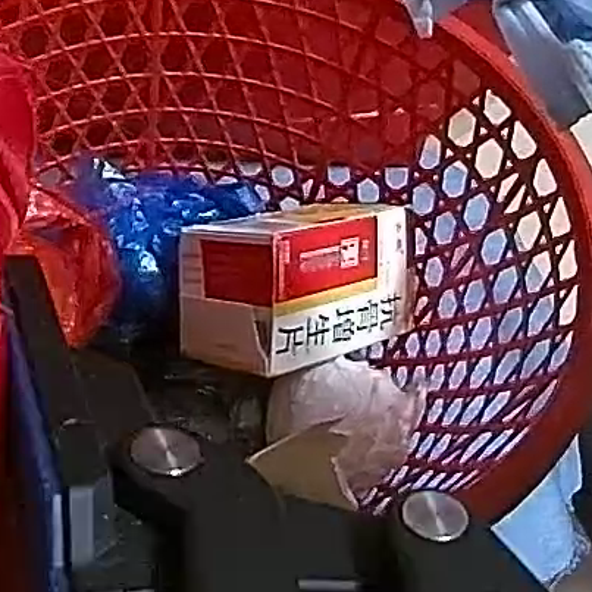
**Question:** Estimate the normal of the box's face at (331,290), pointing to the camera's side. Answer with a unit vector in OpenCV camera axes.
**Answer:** x=0.74, y=0.09, z=-0.66

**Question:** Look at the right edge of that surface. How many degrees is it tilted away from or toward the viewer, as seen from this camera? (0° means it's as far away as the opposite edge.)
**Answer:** Away from the viewer by 51°

